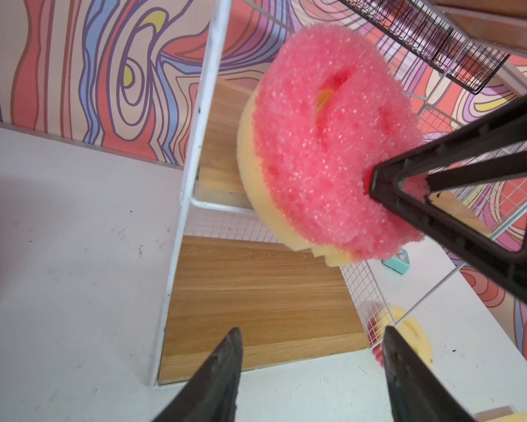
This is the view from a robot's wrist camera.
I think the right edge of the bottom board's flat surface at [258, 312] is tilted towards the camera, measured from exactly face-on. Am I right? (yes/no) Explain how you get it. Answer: Normal (right, down, forward): x=0.30, y=-0.73, z=-0.62
Result: No
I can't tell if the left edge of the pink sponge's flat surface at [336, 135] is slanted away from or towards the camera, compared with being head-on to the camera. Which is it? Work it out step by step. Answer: Normal (right, down, forward): x=0.37, y=-0.16, z=-0.91
Result: Towards
